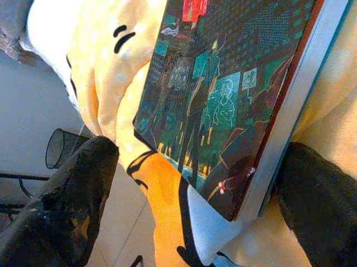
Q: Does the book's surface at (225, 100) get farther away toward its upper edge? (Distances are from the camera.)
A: Yes.
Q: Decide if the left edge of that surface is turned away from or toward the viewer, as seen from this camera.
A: Away.
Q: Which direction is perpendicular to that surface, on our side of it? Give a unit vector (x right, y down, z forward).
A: x=-0.86, y=-0.13, z=-0.49
